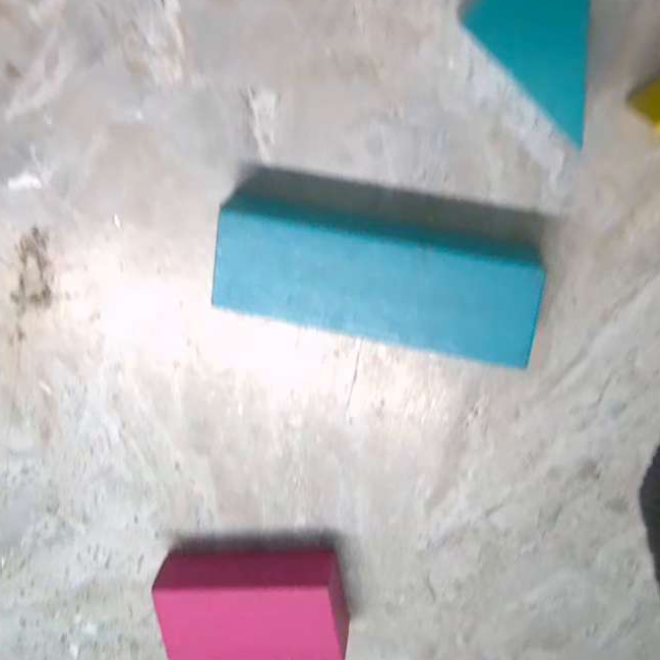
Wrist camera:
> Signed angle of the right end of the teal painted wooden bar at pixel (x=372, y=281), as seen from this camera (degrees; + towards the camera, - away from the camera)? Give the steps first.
Ends: right (x=540, y=316); left (x=214, y=249)
Axis, left to right (right, down, forward): (0.98, 0.19, -0.05)
Result: 0
